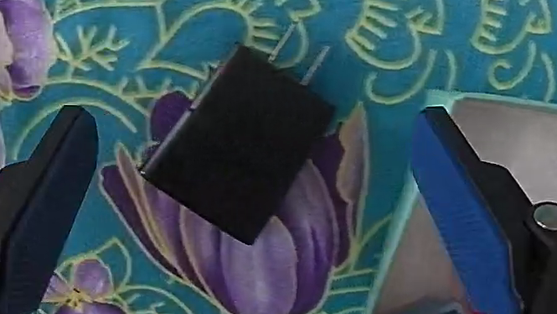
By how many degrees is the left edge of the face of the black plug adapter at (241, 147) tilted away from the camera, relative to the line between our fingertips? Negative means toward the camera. -2
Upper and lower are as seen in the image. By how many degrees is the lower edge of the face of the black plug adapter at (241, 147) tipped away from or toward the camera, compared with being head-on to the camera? 9 degrees away from the camera.
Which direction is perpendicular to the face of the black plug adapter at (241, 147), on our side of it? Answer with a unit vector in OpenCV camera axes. x=0.09, y=0.18, z=-0.98
